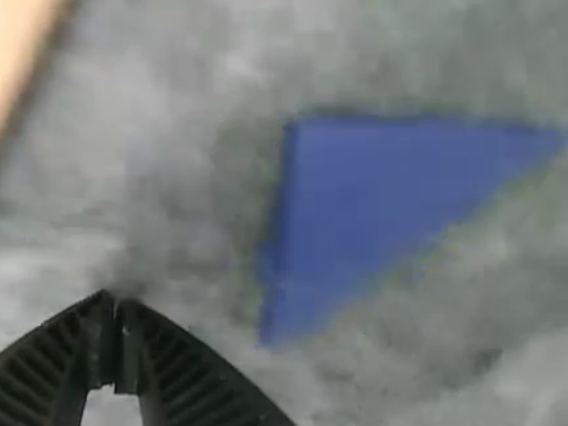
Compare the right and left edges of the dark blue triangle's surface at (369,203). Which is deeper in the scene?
Right.
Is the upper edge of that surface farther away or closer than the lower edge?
Closer.
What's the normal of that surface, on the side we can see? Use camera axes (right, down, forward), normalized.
[0.24, 0.39, -0.89]
